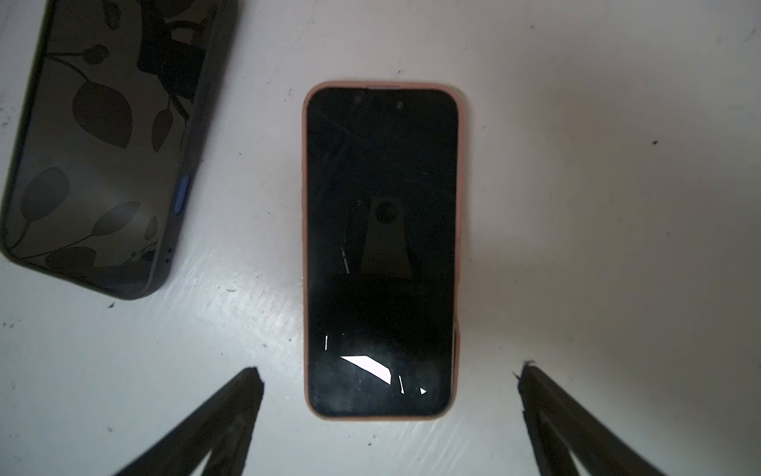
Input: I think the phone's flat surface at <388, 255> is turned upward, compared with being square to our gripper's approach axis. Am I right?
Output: yes
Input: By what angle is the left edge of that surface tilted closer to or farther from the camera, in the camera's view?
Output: closer by 3°
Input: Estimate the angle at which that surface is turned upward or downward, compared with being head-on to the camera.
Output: down by 8°
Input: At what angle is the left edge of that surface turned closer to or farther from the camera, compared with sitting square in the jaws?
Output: closer by 2°
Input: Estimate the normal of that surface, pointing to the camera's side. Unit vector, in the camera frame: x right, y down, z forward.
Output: [0.02, 0.08, -1.00]
